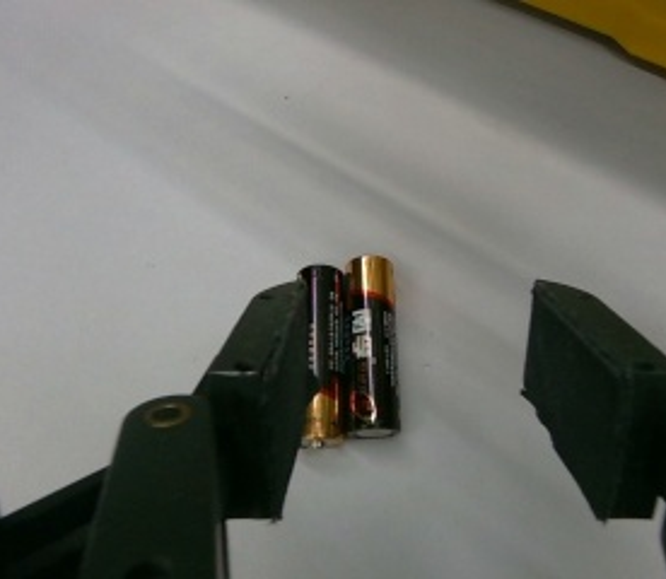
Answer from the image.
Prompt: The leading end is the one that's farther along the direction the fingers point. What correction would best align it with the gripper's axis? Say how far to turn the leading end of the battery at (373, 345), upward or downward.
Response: turn it down by 47 degrees

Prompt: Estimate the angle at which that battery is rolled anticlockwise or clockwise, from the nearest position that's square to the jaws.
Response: anticlockwise by 1 degree

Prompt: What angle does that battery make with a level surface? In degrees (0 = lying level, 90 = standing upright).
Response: 2 degrees

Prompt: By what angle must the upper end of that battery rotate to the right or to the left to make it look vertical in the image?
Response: turn it right by 1 degree

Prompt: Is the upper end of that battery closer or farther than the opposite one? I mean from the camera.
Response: farther

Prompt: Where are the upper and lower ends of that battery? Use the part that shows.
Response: (372, 256) and (374, 437)

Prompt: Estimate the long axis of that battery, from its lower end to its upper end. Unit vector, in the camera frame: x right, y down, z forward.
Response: (0.02, -0.90, 0.43)

